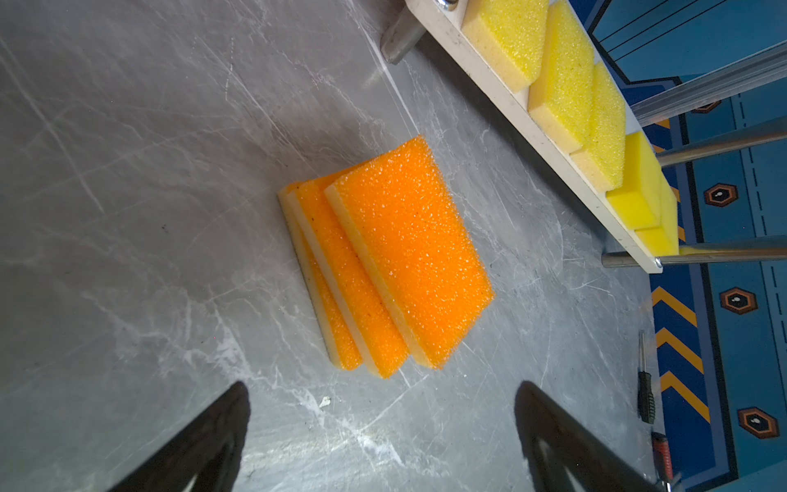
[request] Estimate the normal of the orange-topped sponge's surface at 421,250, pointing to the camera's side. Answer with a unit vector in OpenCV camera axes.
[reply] [0.54, -0.09, -0.84]
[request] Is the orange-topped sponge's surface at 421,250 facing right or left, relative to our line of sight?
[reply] right
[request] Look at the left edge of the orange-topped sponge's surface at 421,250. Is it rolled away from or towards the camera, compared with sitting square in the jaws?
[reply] towards
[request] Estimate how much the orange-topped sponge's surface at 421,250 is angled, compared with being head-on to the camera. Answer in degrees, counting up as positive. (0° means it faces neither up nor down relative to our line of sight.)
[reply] 6
